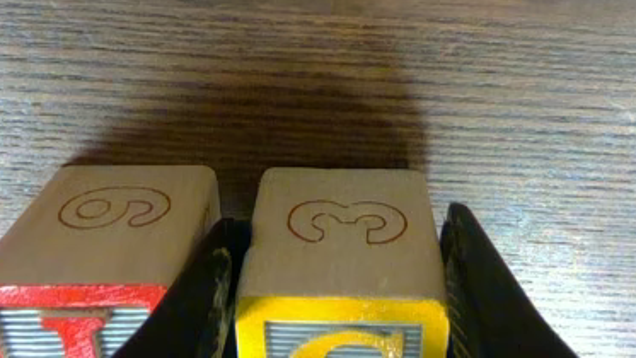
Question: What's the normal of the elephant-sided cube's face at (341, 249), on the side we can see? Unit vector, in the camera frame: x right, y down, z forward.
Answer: (-0.02, -0.80, -0.60)

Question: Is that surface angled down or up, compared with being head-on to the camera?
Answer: Up.

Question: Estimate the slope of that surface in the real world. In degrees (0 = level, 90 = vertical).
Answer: 86°.

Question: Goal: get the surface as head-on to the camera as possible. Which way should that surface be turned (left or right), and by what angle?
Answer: 0°.

